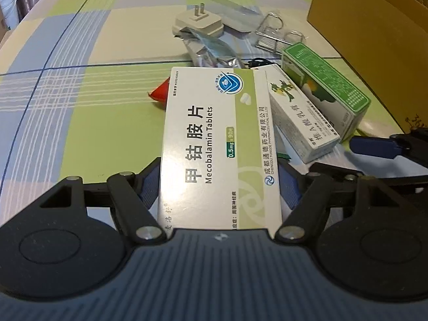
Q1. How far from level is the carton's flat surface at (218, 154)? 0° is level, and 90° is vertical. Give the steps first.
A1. Normal (right, down, forward): [0.05, -0.31, -0.95]
Up: [0.10, -0.49, -0.87]
Result: 12 degrees.

